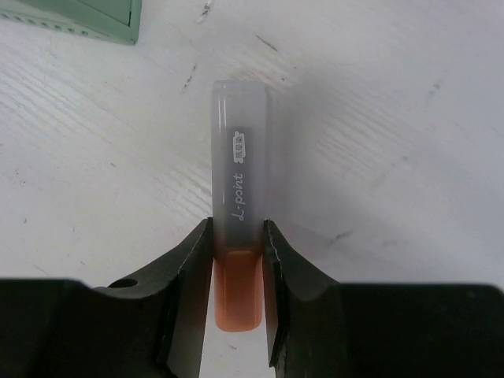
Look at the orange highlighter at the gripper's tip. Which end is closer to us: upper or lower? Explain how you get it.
Ends: lower (x=240, y=331); upper (x=236, y=80)
Axis, upper to lower (right, down, forward): [0.00, 0.98, 0.19]
Result: upper
